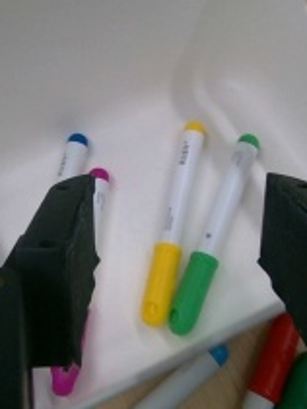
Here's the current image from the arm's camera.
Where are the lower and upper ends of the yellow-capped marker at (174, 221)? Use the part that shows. (152, 325) and (195, 122)
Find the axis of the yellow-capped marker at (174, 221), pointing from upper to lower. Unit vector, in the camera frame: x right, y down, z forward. (-0.22, 0.91, -0.36)
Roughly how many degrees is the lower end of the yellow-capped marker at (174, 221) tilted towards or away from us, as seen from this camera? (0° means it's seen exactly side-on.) towards us by 20 degrees
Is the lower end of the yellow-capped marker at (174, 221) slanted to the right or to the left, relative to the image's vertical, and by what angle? to the left by 12 degrees
